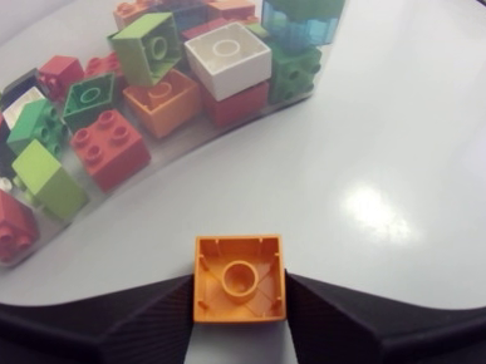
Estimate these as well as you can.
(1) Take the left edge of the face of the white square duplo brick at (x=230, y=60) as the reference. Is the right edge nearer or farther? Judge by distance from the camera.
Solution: farther
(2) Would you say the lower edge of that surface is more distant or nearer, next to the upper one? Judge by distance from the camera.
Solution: more distant
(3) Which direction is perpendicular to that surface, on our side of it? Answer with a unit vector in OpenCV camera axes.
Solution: (0.55, 0.74, -0.39)
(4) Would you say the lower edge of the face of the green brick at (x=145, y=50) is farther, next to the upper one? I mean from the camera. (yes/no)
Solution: yes
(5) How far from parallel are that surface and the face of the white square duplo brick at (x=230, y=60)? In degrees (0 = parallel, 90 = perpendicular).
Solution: 2 degrees
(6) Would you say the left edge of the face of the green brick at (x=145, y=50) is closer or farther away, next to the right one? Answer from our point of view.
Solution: closer
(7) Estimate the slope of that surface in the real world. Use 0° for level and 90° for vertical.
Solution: 84 degrees
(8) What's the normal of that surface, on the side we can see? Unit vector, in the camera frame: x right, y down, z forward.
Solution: (0.56, 0.75, -0.35)
